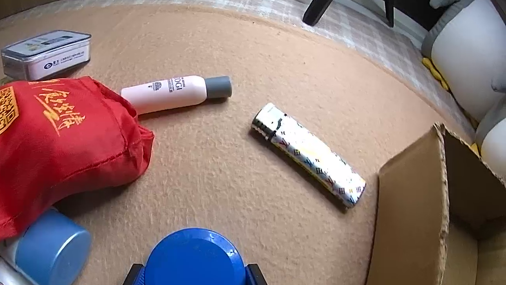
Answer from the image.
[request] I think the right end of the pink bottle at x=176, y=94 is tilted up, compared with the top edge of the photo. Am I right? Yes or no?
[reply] yes
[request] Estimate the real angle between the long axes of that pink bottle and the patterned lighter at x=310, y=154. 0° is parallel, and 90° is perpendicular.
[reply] 57 deg
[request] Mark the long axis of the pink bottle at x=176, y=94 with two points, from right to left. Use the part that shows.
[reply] x=232, y=87 and x=122, y=104
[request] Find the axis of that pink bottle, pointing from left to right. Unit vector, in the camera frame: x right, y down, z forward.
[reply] x=0.93, y=-0.14, z=0.35
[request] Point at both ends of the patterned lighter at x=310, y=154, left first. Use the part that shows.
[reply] x=257, y=112 and x=358, y=200
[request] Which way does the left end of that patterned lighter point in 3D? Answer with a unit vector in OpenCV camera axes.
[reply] x=-0.76, y=-0.61, z=0.21
